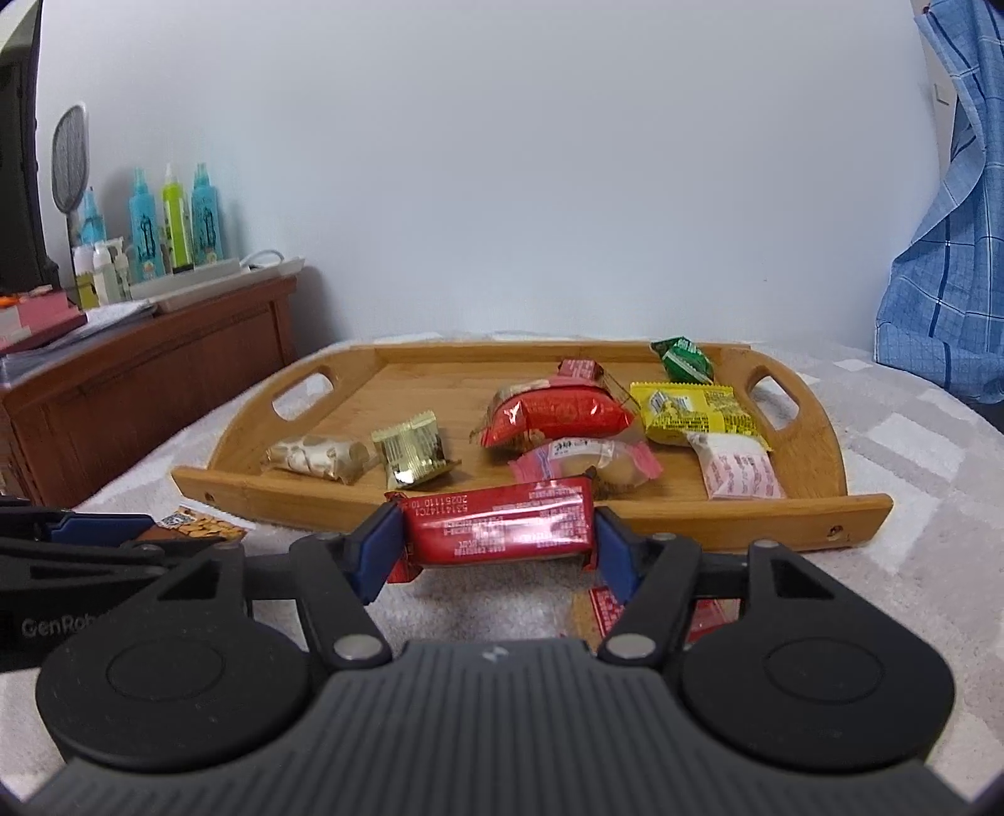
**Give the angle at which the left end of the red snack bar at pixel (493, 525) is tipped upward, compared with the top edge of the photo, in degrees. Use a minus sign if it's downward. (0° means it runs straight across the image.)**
-7

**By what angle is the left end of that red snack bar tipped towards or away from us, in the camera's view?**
Away by 8°

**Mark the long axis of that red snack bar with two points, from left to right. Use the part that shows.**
(391, 536) and (594, 511)

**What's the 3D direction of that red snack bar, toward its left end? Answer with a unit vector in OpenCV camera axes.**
[-0.99, 0.15, 0.08]

